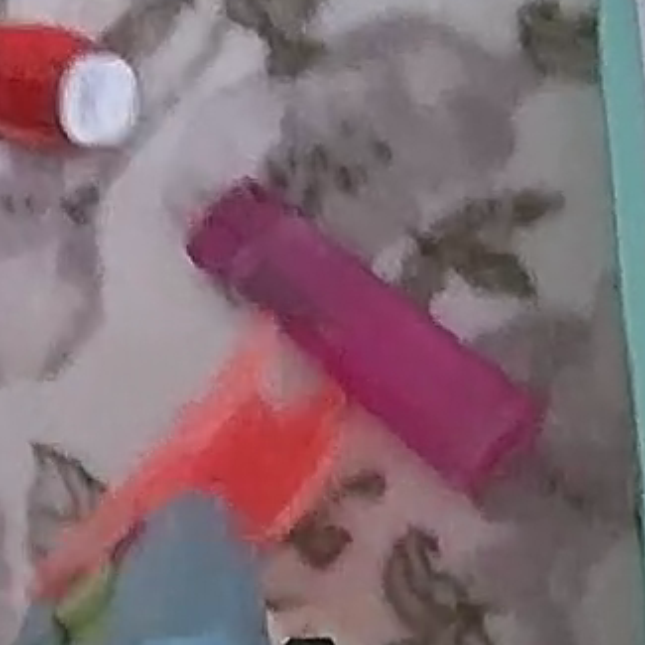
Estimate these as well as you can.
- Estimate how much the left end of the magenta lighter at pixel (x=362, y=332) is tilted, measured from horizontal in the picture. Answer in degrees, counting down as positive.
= -39
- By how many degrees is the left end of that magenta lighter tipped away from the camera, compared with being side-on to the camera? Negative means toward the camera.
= 33
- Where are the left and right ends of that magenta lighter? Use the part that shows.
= (x=206, y=206) and (x=515, y=460)
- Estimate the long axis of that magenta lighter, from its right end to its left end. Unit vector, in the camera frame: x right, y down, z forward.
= x=-0.64, y=-0.53, z=0.55
